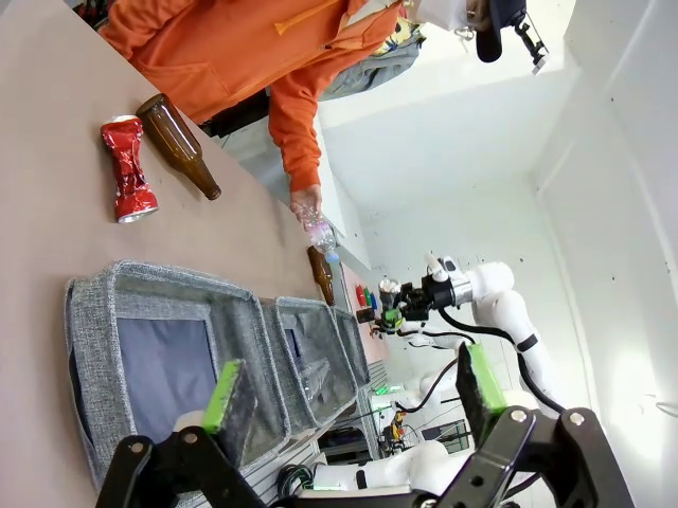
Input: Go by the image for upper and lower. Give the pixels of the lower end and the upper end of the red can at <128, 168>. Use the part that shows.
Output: <138, 219> and <120, 116>
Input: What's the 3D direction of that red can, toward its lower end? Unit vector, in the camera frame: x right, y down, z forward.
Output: (0.29, 0.96, -0.02)
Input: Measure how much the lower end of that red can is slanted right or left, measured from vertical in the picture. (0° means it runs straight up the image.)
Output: right by 10°
